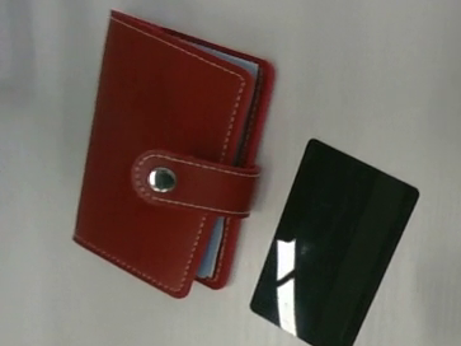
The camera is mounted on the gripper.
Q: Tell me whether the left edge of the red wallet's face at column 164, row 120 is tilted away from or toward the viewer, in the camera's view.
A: away
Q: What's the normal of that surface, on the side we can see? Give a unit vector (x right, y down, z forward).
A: x=-0.57, y=-0.03, z=-0.82
